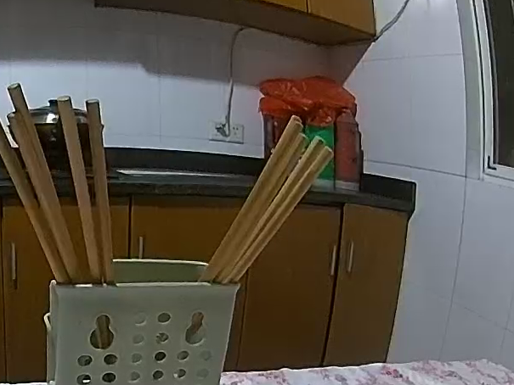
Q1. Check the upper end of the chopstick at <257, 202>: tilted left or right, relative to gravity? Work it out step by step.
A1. Ends: upper <304, 121>; lower <206, 283>
Axis, lower to upper (right, down, forward): [0.53, -0.84, -0.11]
Up: [0.09, -0.99, -0.05]
Result: Right

